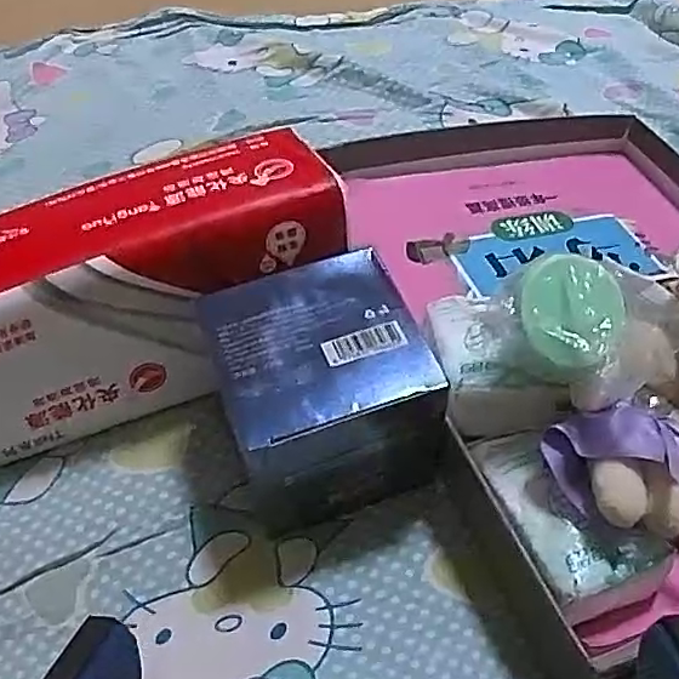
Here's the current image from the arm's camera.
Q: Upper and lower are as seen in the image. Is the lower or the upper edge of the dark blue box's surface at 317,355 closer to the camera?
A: lower
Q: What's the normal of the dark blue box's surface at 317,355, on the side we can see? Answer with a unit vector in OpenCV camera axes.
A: x=-0.02, y=-0.62, z=-0.78
